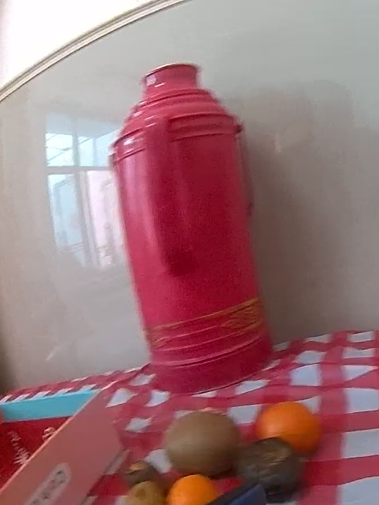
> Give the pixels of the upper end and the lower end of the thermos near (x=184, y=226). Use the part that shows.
(x=170, y=64) and (x=220, y=387)
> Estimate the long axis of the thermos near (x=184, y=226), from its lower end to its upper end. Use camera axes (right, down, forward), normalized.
[-0.21, -0.97, -0.08]
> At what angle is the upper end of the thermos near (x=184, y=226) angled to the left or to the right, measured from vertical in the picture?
9 degrees left
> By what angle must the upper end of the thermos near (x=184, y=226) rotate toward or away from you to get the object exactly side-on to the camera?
Turn it 1 degree away from me
